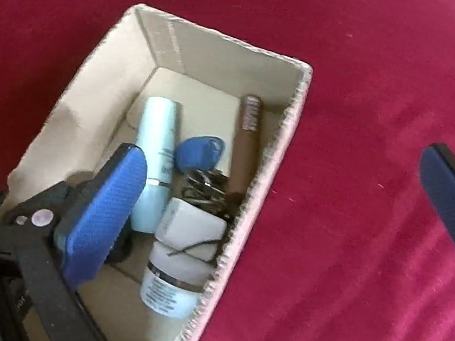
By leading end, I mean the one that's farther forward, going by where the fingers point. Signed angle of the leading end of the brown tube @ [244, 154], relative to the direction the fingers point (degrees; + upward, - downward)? 28
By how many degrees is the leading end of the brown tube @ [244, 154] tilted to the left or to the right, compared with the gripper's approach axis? To the right by 4°.
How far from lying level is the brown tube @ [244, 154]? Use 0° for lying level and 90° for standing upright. 10°.
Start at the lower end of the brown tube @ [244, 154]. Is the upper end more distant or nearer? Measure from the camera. More distant.
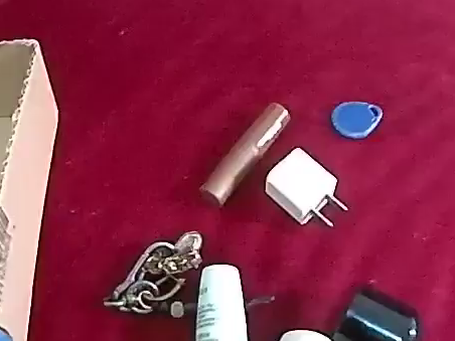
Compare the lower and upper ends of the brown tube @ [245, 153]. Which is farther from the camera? The upper end.
